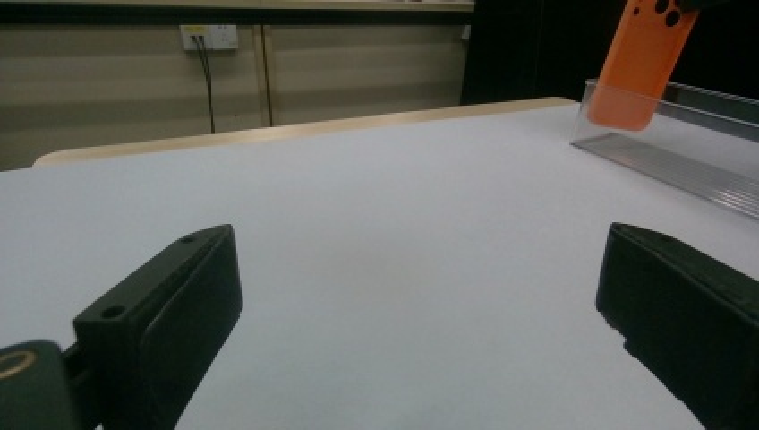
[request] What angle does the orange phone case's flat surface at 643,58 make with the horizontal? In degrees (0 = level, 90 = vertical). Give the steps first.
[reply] Normal (right, down, forward): [-0.12, 0.32, -0.94]
Up: [0.05, -0.84, -0.53]
Result: 77°.
